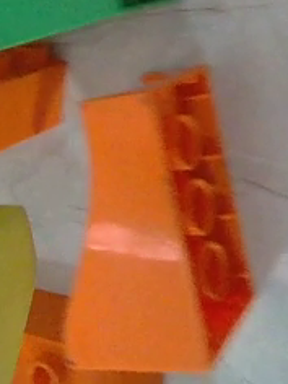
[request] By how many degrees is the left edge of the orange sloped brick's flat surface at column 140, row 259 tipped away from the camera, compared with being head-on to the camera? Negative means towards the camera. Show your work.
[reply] Normal (right, down, forward): (-0.43, 0.31, -0.85)
Result: 28
